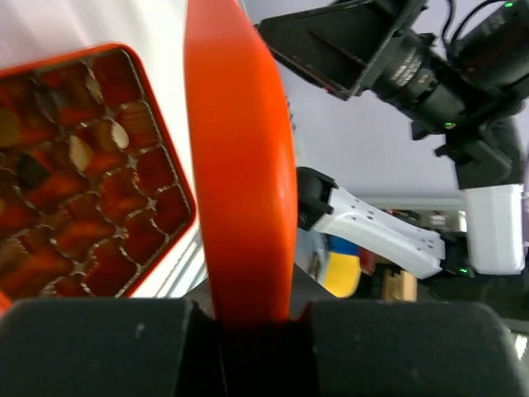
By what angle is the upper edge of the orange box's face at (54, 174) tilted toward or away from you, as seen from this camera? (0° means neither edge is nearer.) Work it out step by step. Normal (right, down, forward): x=0.90, y=0.05, z=-0.42
Result: 1° toward me.
